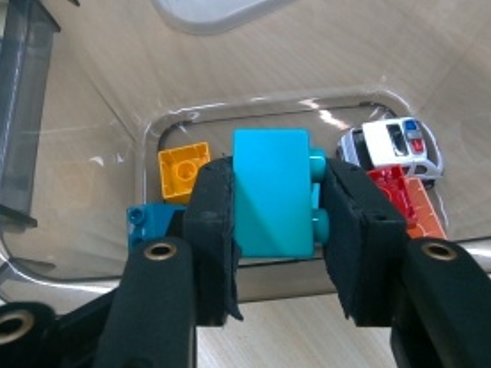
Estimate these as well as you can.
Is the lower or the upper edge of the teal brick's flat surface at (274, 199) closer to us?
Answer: Lower.
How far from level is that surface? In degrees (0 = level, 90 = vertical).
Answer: 5 deg.
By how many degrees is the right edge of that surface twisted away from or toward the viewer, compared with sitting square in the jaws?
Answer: Toward by 4 deg.
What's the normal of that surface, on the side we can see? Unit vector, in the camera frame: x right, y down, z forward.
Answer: (-0.06, -0.27, -0.96)
